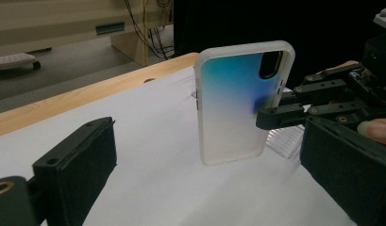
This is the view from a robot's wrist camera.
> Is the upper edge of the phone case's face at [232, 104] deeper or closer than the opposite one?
Closer
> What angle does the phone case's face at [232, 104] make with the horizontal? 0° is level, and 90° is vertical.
89 degrees
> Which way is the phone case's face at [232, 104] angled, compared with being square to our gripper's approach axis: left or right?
Right
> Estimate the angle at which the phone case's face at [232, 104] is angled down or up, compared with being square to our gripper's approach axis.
24 degrees down
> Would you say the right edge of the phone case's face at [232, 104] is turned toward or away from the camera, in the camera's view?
Away from the camera
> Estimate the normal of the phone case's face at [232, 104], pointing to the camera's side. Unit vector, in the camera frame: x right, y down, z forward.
x=0.21, y=0.66, z=-0.73
